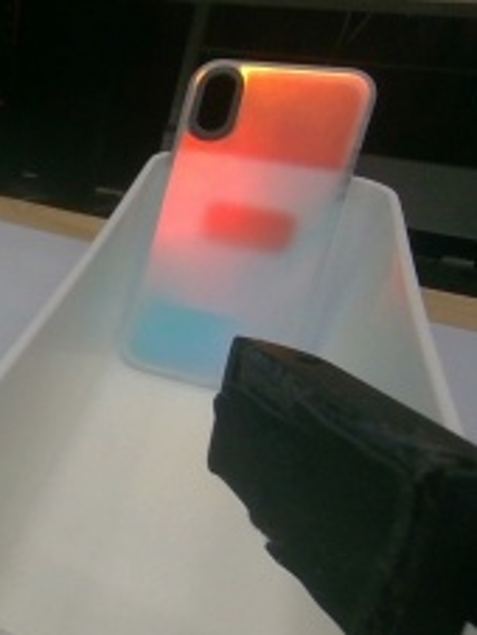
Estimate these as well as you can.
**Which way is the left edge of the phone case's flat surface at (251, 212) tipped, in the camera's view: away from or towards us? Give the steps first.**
Normal (right, down, forward): (0.19, 0.16, -0.97)
Result: Towards us.

